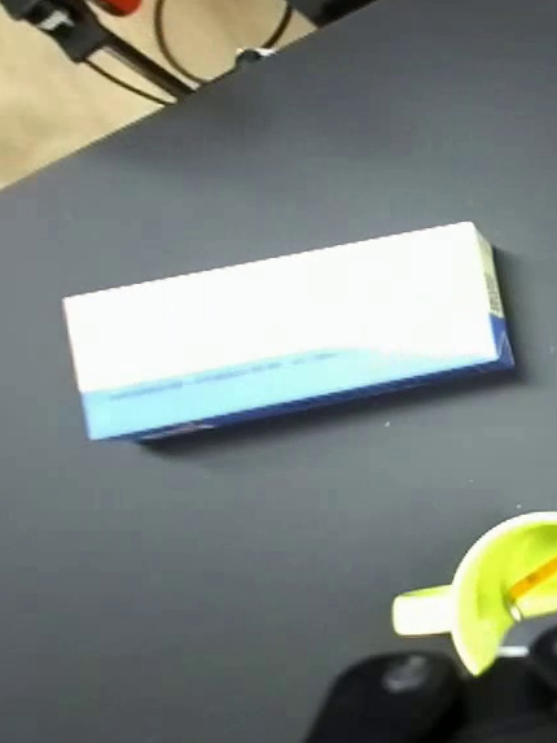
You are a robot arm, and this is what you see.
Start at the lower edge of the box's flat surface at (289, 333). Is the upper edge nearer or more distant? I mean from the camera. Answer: More distant.
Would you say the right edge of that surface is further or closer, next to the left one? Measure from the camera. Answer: Closer.
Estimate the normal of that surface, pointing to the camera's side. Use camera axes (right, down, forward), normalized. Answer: [-0.41, -0.10, -0.91]
